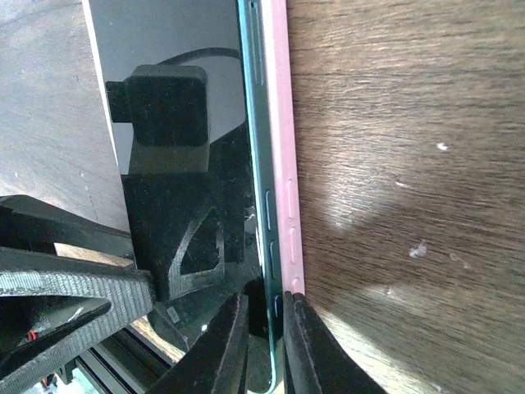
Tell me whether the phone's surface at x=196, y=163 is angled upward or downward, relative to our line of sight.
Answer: Down.
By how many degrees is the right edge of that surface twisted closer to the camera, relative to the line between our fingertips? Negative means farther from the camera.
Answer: 33
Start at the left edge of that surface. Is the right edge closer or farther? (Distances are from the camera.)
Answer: Closer.
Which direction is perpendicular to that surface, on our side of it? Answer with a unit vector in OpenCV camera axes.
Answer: x=-0.55, y=0.24, z=-0.80
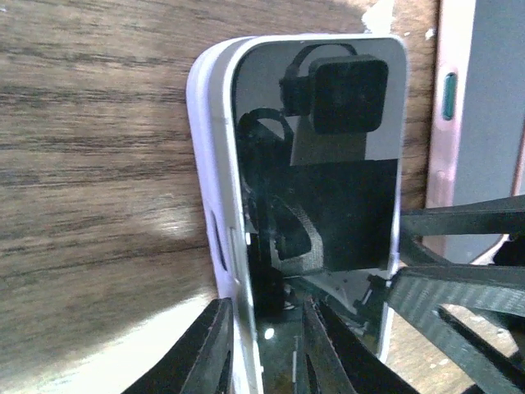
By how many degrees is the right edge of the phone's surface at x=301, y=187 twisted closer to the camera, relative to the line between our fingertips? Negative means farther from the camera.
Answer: -25
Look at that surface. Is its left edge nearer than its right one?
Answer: Yes.
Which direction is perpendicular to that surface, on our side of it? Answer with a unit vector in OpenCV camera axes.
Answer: x=0.41, y=0.23, z=-0.88
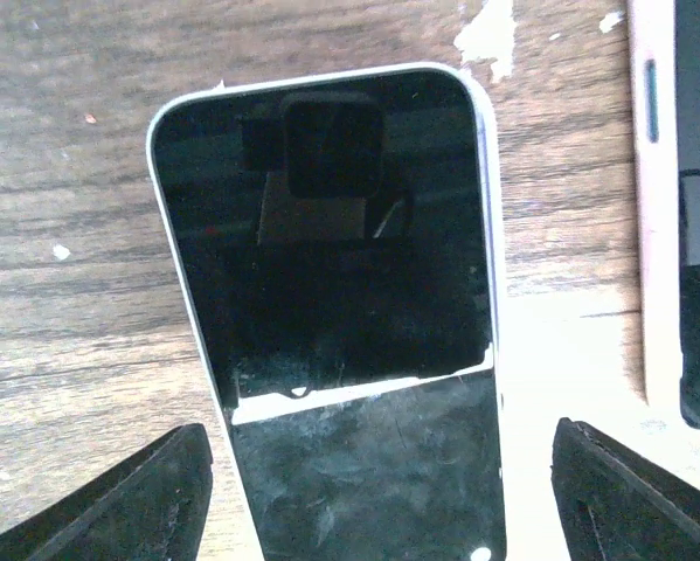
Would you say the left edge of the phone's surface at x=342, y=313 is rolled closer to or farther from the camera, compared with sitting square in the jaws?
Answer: Closer.
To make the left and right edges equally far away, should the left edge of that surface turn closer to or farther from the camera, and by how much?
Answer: Turn it farther from the camera by 4°.
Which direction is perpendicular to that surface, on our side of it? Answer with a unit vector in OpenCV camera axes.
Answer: x=0.08, y=0.27, z=-0.96
